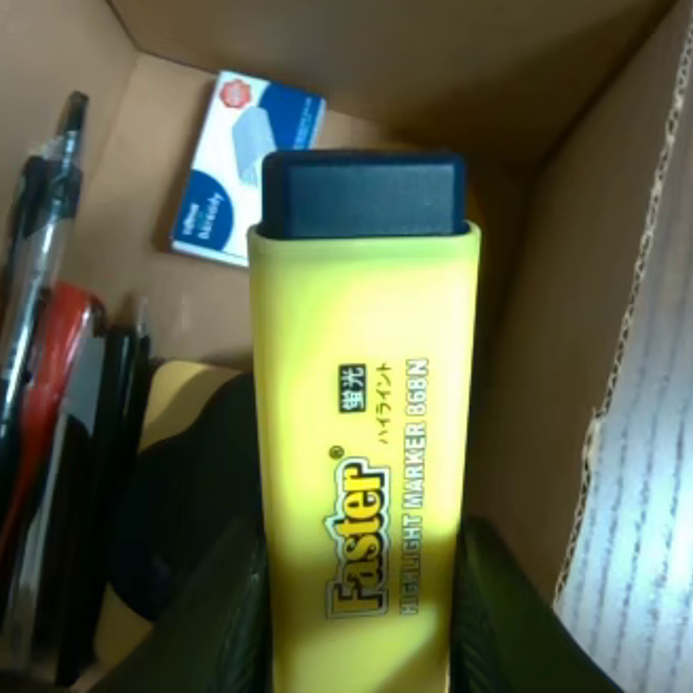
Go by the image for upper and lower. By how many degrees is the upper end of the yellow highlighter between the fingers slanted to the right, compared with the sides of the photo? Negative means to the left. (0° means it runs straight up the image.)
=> -1
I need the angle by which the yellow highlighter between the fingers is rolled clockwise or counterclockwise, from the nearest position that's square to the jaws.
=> 1 deg counterclockwise
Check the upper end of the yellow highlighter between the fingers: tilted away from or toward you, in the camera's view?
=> toward me
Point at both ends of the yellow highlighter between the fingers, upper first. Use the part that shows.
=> (359, 152) and (364, 692)
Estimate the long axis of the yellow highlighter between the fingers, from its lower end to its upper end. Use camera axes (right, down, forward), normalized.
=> [-0.02, -0.94, -0.33]
